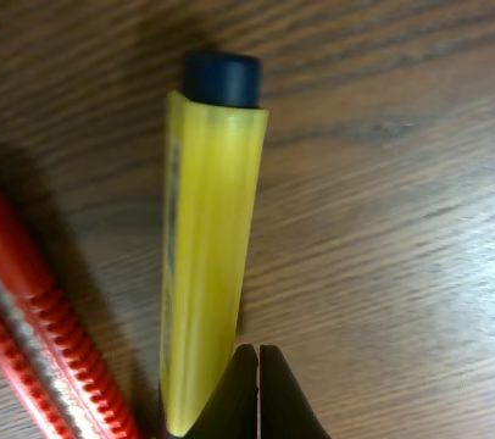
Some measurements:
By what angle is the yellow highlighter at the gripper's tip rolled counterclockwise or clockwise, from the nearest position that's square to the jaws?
7 deg CW
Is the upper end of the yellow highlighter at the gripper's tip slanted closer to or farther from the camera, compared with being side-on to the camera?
Closer
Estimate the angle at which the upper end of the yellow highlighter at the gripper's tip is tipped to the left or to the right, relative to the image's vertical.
5 deg right
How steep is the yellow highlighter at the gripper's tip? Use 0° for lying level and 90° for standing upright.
1 deg
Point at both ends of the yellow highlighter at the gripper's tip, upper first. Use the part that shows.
<222, 52> and <191, 437>
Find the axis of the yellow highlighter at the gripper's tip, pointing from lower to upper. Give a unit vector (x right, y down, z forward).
[0.11, -0.93, -0.35]
